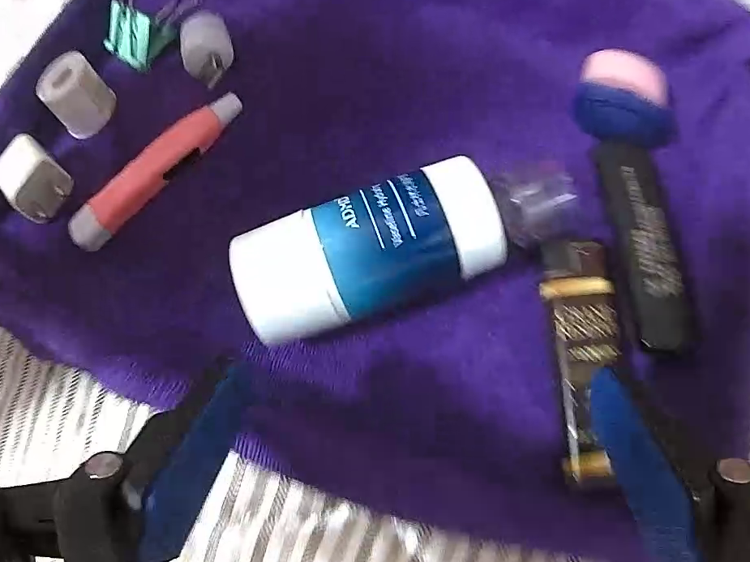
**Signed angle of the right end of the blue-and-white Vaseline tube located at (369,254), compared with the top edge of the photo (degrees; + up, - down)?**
19

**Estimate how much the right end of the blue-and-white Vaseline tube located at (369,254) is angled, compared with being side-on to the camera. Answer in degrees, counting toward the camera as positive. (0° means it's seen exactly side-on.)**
-2

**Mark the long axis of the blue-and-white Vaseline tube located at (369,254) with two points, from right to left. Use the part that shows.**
(499,208) and (239,299)

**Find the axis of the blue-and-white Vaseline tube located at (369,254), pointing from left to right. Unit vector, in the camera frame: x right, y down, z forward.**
x=0.94, y=-0.34, z=0.02

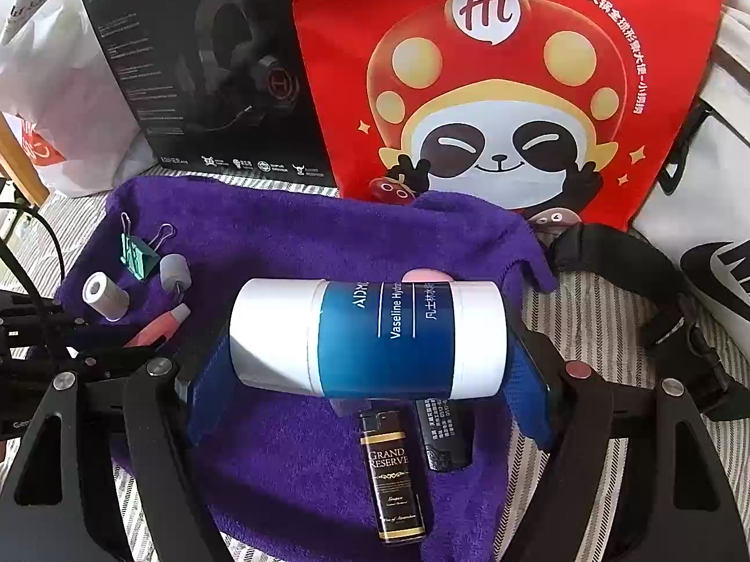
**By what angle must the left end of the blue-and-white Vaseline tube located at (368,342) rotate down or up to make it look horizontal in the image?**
0 degrees

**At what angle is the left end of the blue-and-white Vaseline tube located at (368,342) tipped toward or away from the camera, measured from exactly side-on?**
3 degrees away

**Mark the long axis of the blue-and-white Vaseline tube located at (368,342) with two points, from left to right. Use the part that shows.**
(229,335) and (506,334)

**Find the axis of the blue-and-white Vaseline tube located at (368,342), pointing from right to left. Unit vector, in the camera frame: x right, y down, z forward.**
x=-1.00, y=0.01, z=0.03

